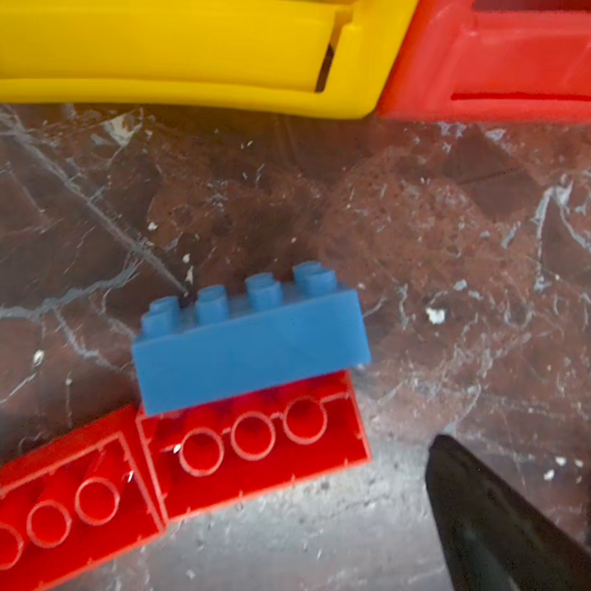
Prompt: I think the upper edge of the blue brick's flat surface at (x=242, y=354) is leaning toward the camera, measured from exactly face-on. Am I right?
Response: yep

